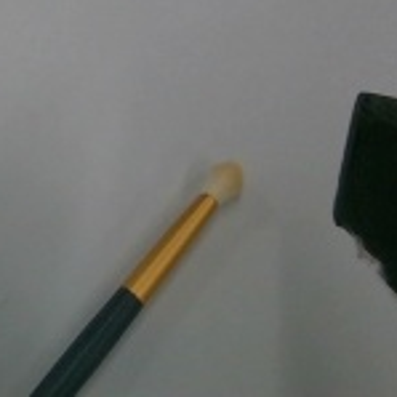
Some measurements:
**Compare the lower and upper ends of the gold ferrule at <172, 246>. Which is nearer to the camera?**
lower

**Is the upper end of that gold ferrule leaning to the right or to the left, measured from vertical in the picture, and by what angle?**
38° right

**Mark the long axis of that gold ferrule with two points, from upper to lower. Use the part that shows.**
<210, 196> and <134, 295>

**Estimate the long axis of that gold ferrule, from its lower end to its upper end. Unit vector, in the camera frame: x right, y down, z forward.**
x=0.54, y=-0.70, z=0.46

